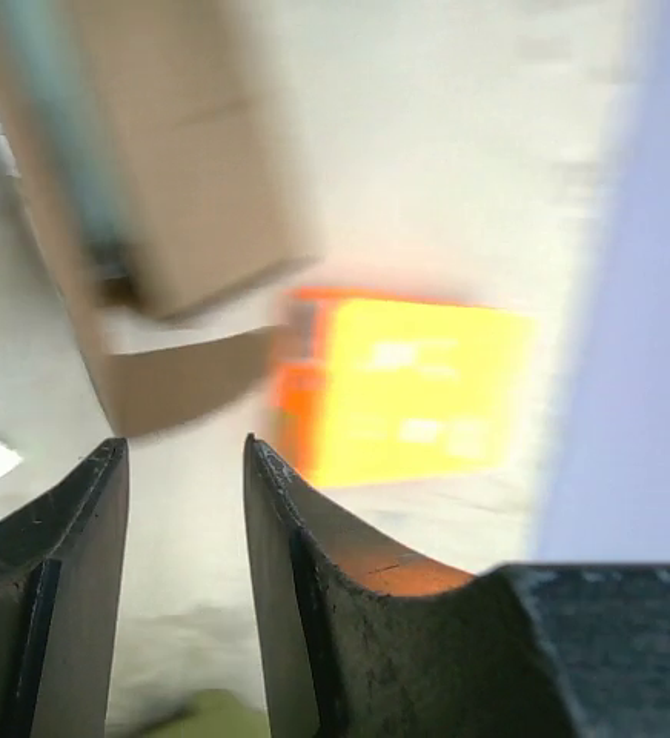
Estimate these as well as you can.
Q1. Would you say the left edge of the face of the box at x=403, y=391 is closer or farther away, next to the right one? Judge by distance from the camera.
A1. closer

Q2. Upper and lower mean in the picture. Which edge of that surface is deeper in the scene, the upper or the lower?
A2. the lower edge

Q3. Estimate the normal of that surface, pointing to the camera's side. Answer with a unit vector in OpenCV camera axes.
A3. [0.66, 0.21, -0.72]

